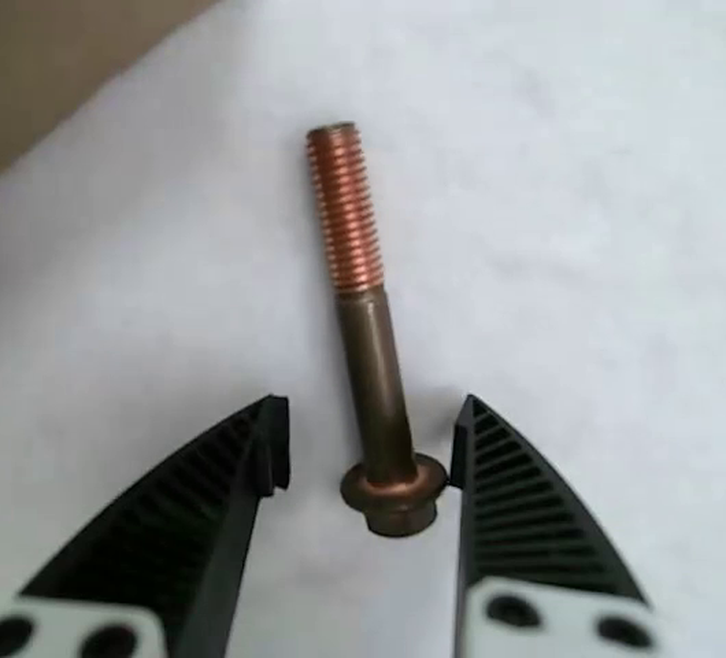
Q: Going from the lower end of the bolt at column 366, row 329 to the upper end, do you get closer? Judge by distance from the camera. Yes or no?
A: yes
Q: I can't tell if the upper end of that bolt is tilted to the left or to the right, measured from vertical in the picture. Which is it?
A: left
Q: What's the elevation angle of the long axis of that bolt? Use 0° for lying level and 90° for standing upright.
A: 4 degrees
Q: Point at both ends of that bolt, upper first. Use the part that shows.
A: column 330, row 125 and column 403, row 536
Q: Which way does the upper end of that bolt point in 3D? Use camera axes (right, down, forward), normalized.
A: x=-0.17, y=-0.95, z=-0.26
